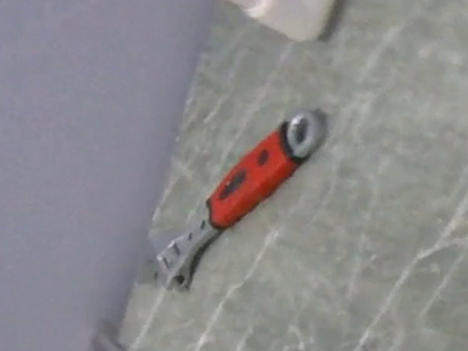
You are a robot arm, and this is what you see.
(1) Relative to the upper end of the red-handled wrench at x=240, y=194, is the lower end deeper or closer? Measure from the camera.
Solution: Deeper.
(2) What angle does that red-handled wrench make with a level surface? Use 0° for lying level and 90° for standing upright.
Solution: 1 degree.
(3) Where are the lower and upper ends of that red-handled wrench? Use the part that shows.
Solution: x=154, y=279 and x=320, y=114
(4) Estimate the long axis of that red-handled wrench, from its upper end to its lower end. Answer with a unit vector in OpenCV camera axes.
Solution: x=-0.49, y=0.55, z=0.68
